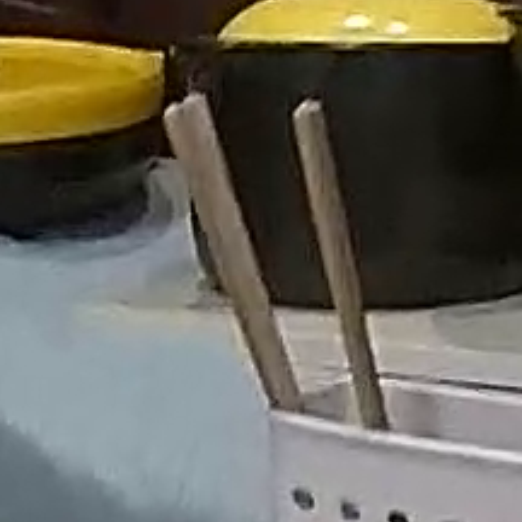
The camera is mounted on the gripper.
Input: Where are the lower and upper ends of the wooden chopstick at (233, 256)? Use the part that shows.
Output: (290, 415) and (180, 96)
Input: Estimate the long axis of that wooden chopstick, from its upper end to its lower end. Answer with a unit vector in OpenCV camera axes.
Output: x=0.33, y=0.92, z=0.23
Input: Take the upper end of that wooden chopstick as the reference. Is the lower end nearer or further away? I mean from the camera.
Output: further away
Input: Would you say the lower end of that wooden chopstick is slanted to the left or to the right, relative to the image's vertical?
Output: right
